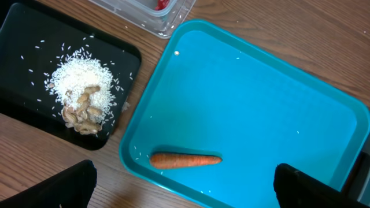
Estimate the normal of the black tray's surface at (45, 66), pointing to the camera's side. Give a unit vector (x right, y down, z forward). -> x=0.04, y=0.02, z=-1.00
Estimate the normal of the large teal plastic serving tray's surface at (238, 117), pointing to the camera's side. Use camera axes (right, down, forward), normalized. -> x=0.05, y=0.03, z=-1.00
